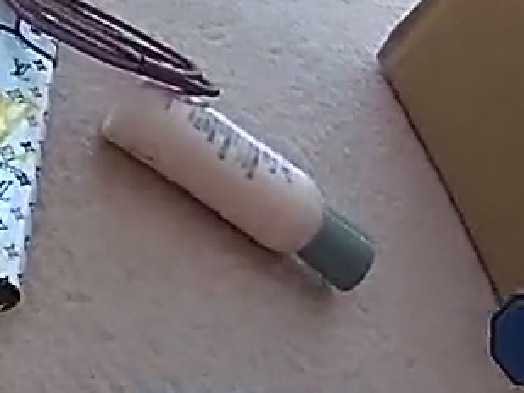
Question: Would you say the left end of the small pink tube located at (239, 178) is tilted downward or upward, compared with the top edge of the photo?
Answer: Up

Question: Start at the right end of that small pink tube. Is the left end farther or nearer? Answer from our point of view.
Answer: Nearer

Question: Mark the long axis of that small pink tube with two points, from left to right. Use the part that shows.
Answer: (106, 89) and (366, 274)

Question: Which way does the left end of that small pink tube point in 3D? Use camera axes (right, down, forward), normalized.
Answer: (-0.77, -0.52, -0.37)

